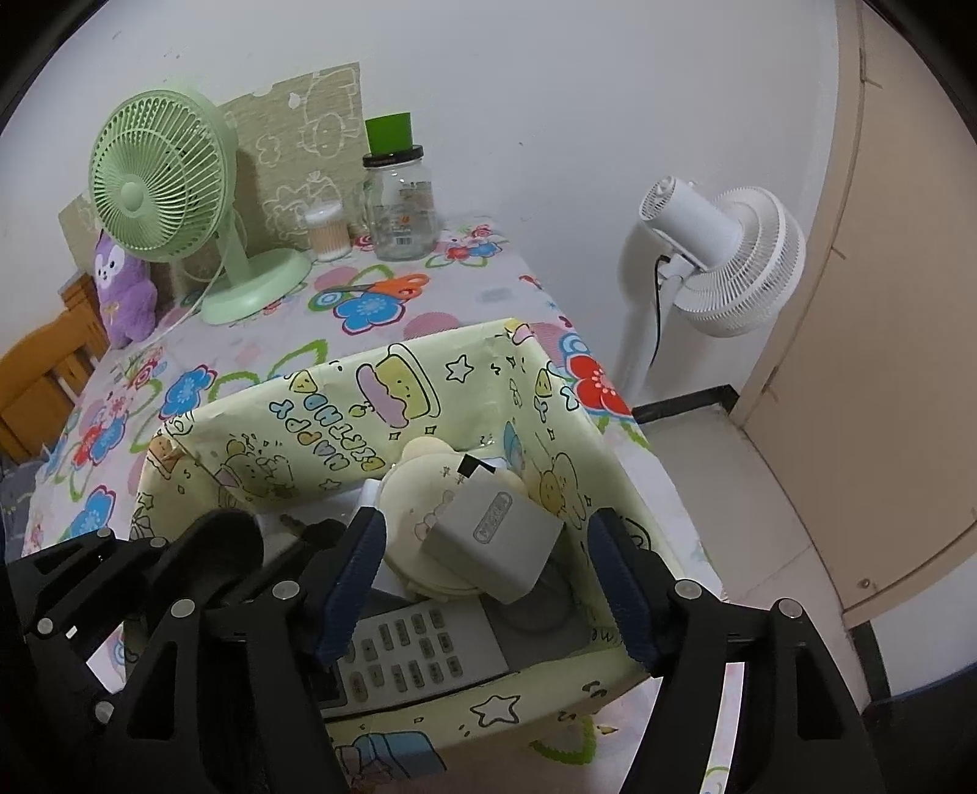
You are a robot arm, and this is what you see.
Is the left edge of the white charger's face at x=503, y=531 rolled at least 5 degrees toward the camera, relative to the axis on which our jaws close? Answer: Yes.
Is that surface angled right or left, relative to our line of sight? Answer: Right.
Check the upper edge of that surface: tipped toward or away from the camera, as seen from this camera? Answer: Away.
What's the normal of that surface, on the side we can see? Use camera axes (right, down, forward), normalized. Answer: x=0.30, y=-0.64, z=-0.71
